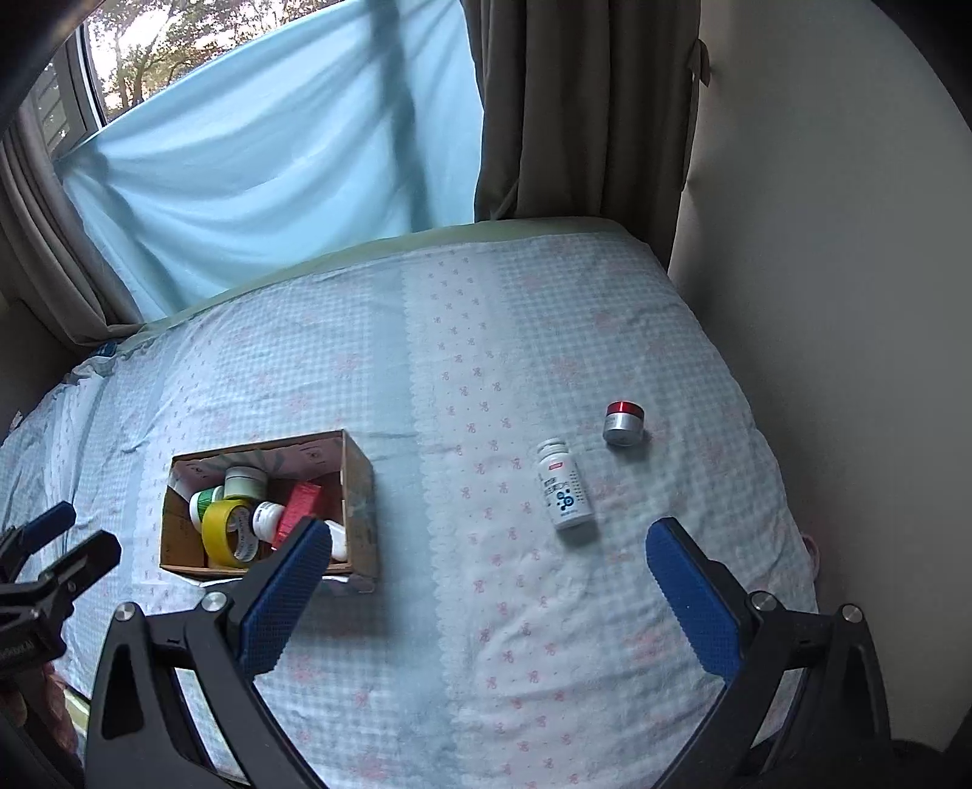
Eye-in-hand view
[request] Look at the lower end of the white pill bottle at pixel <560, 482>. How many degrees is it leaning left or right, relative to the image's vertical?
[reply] 16 deg right
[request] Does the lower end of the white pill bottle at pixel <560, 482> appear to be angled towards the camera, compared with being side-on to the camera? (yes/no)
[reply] yes
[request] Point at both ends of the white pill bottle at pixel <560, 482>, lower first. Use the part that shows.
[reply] <572, 526> and <548, 439>
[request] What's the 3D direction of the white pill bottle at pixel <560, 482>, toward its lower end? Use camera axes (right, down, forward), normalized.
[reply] (0.19, 0.81, -0.55)
